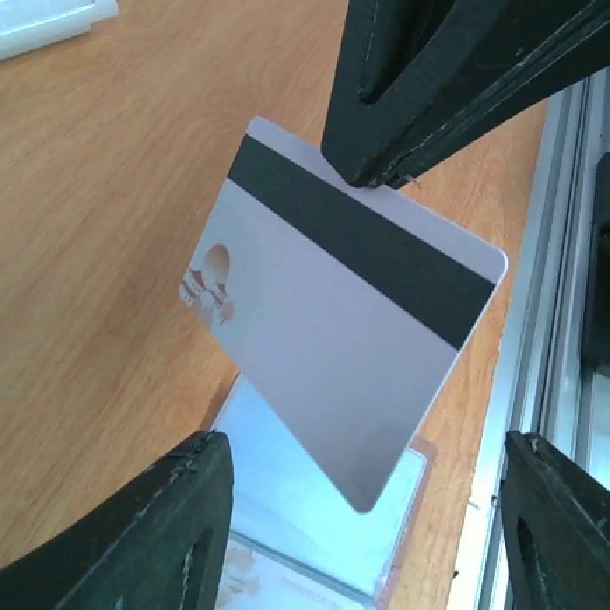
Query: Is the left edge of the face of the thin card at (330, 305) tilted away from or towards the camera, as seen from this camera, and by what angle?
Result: Away by 43°.
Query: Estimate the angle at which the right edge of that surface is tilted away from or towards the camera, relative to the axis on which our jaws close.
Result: Towards by 39°.
